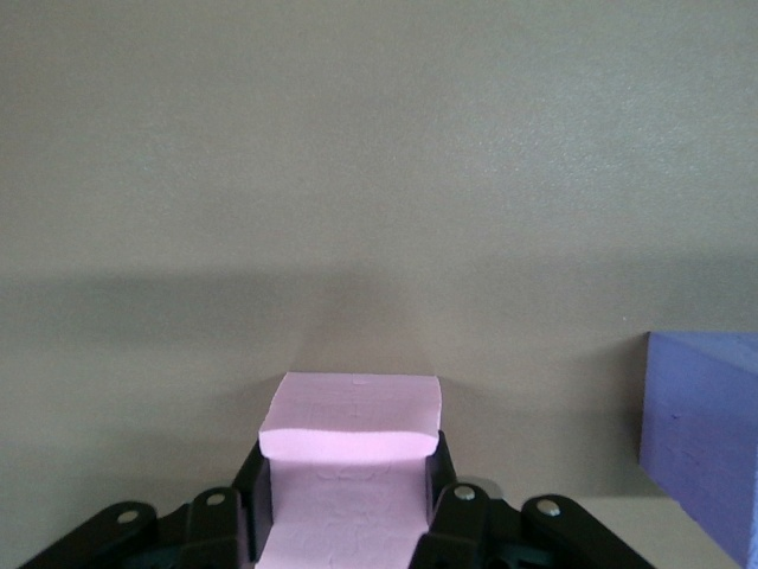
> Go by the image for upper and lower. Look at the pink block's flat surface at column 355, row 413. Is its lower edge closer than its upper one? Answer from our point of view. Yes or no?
Yes.
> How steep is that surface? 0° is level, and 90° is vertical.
89 degrees.
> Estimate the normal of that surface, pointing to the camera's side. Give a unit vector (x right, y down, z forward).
[0.03, -0.99, -0.12]
